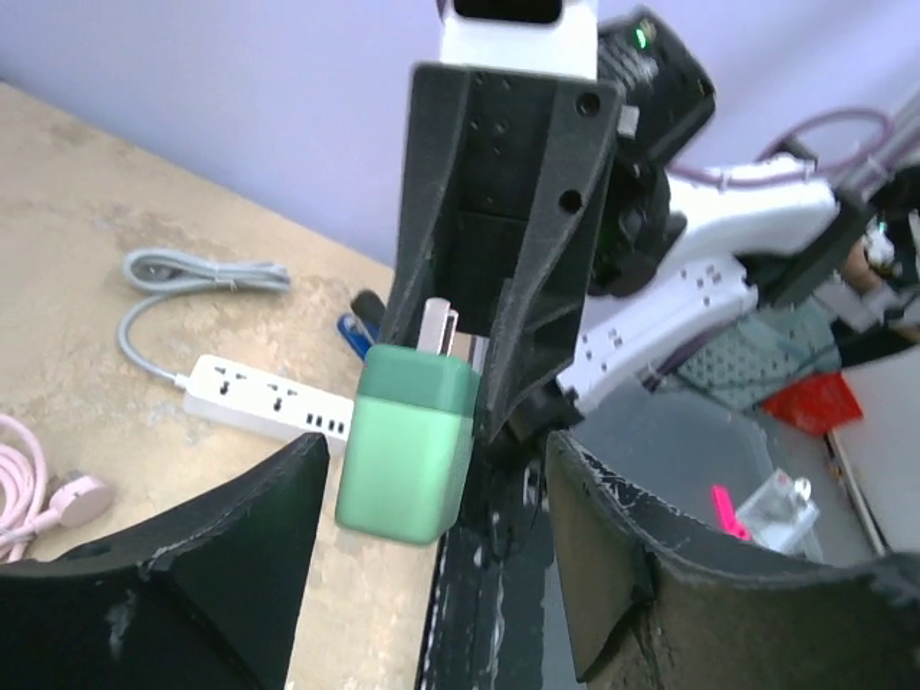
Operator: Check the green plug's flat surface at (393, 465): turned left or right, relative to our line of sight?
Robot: left
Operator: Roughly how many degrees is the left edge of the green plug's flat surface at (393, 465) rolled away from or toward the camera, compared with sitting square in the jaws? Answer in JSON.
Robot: {"direction": "away", "degrees": 9}
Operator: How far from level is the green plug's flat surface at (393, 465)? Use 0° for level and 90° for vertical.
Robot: 55 degrees
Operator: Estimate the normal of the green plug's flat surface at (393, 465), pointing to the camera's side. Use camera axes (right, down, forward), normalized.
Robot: x=-0.16, y=-0.04, z=-0.99
